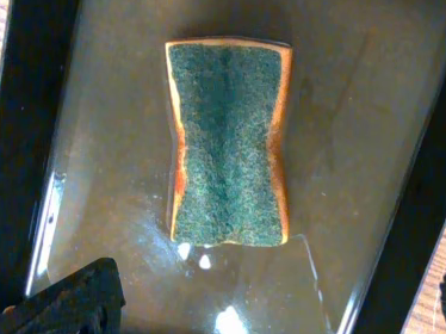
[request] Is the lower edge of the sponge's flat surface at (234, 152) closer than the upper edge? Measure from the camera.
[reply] nope
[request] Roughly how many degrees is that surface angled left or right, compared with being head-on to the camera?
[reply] 5 degrees right
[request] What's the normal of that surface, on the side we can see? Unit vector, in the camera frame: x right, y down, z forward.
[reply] (0.06, 0.25, -0.97)
